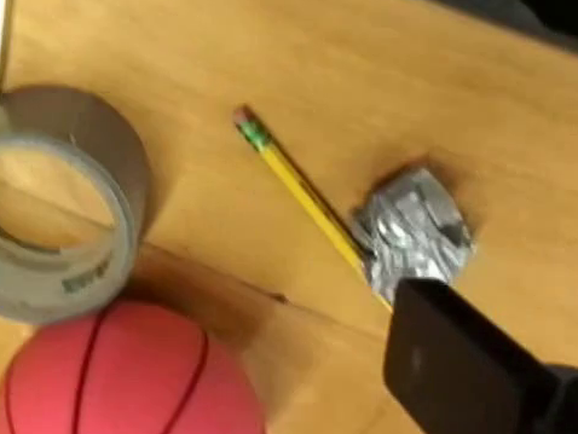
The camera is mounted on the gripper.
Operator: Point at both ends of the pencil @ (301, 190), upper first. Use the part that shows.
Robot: (236, 110) and (370, 275)
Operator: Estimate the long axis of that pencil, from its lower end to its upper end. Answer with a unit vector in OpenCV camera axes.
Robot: [-0.56, -0.72, -0.42]
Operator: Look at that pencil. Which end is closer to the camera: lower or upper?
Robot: Upper
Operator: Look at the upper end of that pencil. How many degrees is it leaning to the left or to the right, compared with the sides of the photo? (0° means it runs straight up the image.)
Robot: 39° left
